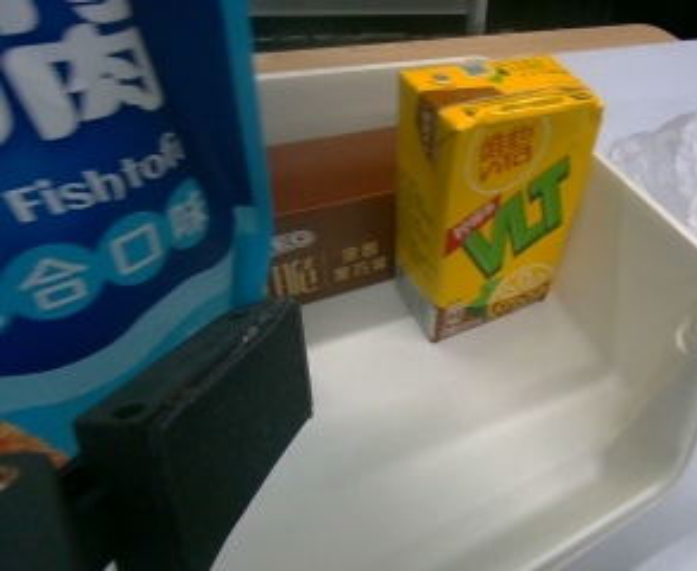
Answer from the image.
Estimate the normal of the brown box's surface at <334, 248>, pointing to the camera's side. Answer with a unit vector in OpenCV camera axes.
[0.35, 0.66, -0.66]
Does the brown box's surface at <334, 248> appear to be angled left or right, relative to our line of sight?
right
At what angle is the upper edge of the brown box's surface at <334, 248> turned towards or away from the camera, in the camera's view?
41 deg towards the camera
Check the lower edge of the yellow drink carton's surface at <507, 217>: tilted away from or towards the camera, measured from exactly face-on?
away from the camera
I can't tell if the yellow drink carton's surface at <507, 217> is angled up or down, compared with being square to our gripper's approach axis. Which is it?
down
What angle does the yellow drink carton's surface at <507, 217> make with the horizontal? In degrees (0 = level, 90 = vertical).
89 deg
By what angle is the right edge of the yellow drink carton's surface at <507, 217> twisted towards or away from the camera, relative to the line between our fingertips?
32 deg away from the camera
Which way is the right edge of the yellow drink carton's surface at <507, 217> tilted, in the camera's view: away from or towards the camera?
away from the camera
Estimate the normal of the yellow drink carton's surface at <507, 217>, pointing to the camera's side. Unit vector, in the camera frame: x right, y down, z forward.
[0.35, 0.64, -0.68]
